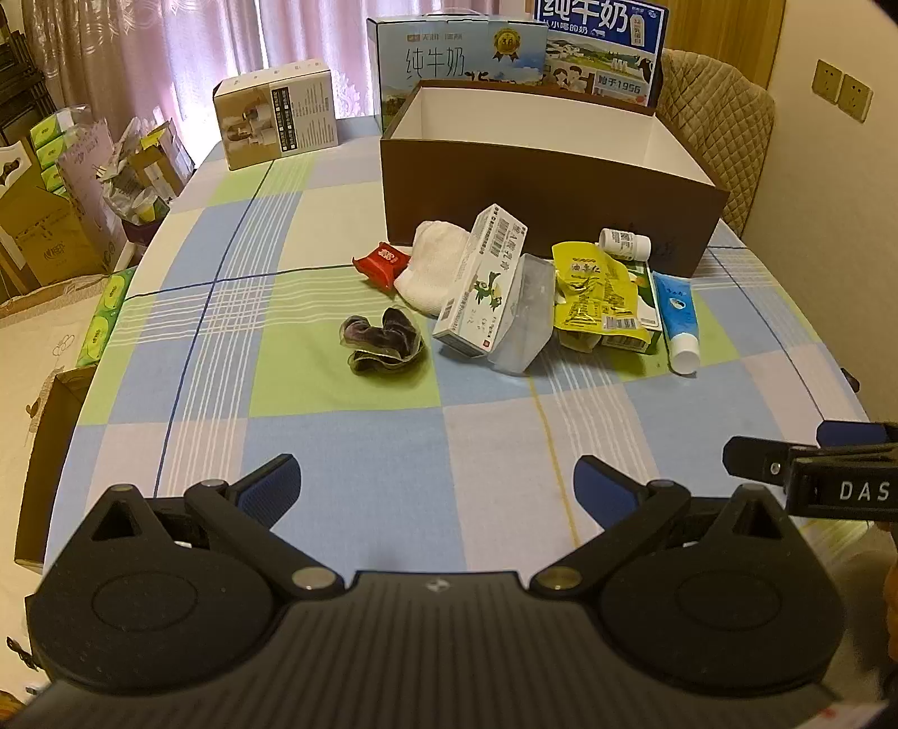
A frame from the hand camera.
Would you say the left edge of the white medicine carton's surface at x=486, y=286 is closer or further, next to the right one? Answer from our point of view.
closer
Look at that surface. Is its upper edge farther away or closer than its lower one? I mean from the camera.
farther away
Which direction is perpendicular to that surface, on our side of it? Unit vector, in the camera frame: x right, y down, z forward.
(0.49, -0.13, -0.86)
